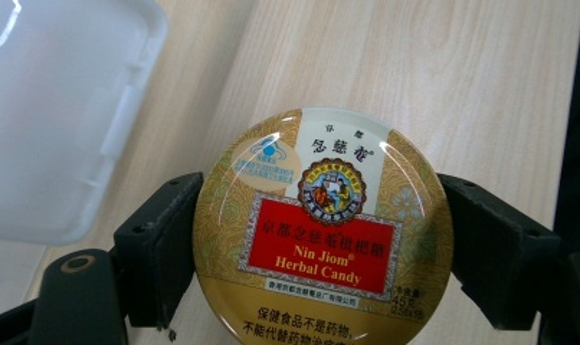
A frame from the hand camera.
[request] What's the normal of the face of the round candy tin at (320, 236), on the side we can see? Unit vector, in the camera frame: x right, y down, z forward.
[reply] x=-0.02, y=-0.09, z=-1.00
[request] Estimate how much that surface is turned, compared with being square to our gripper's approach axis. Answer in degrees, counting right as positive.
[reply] -1
